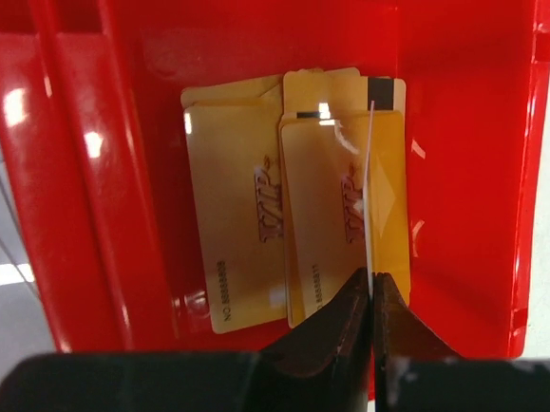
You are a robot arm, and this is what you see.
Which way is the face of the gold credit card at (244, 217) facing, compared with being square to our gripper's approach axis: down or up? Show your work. Normal (right, down, forward): x=0.22, y=0.18, z=-0.96
Fingers: x=0.19, y=-0.73, z=0.65
Result: Up.
